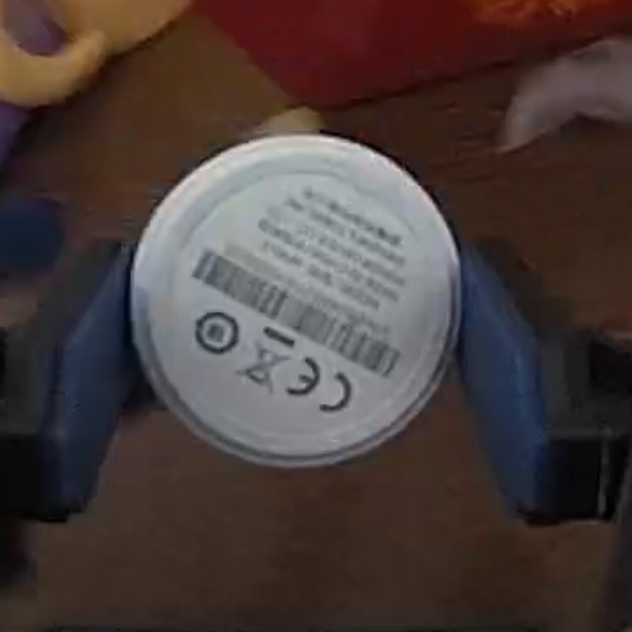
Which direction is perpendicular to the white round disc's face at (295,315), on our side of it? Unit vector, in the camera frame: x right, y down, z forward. (0.00, -0.03, -1.00)
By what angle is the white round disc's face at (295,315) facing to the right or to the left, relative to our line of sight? 1° to the left
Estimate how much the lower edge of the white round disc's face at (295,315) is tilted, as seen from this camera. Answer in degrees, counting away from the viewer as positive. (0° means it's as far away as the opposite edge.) -2
